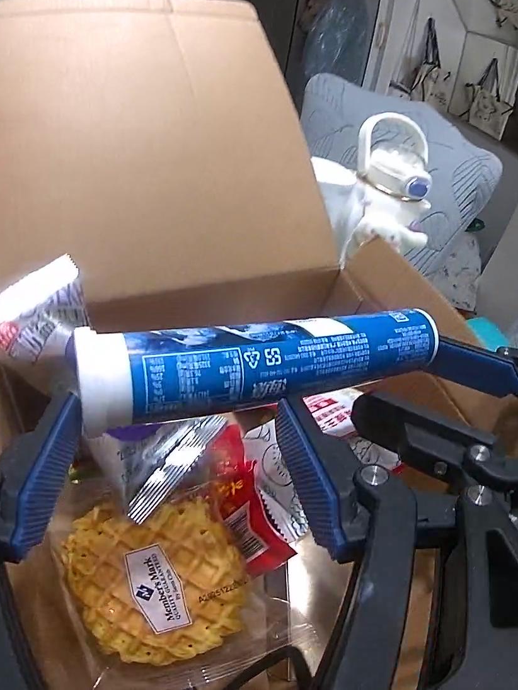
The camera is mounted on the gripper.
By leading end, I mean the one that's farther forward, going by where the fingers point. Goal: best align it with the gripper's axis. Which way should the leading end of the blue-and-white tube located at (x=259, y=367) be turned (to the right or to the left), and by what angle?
turn it to the left by 74 deg

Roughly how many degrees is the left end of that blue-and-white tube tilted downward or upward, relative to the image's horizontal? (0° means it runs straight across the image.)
downward by 8 deg

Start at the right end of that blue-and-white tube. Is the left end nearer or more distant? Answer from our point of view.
nearer

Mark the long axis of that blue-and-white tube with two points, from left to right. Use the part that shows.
(x=76, y=387) and (x=438, y=334)

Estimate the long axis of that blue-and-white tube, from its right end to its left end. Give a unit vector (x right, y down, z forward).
x=-0.87, y=0.10, z=-0.48

